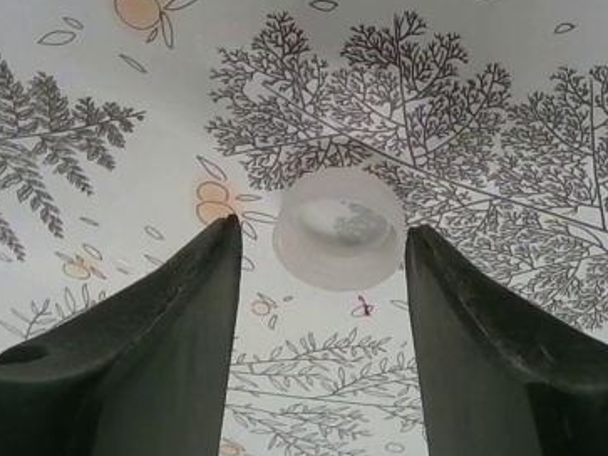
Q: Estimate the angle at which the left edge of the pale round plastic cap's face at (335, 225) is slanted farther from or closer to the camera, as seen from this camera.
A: 8 degrees farther.
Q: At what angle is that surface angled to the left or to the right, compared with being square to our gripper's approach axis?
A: 6 degrees left.
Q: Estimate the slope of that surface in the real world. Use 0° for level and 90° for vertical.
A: 1 degree.
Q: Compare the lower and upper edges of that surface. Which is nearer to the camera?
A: Upper.
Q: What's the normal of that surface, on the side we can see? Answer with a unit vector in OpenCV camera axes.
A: x=-0.14, y=0.65, z=-0.75
